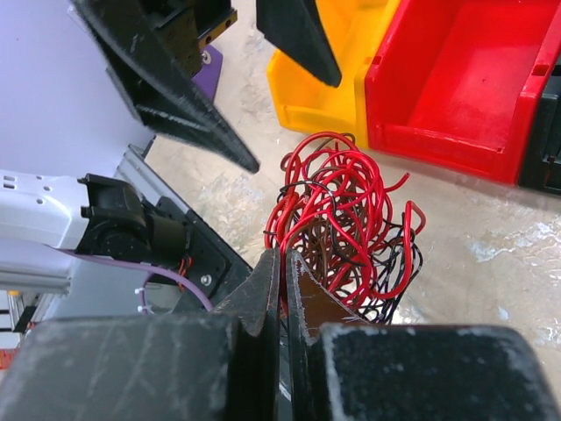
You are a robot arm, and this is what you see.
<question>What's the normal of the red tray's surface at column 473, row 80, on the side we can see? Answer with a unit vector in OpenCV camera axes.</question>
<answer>x=-0.62, y=-0.25, z=-0.74</answer>
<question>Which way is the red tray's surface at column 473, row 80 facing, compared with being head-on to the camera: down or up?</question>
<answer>Up.</answer>
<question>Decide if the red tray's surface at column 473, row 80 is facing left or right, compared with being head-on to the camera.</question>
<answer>Left.</answer>
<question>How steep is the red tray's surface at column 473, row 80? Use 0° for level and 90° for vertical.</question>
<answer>1°.</answer>
